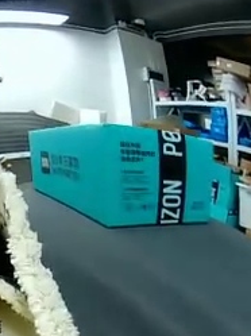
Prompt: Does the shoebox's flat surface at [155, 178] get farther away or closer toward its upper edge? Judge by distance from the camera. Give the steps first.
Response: Normal (right, down, forward): (0.56, 0.09, -0.82)
Result: closer

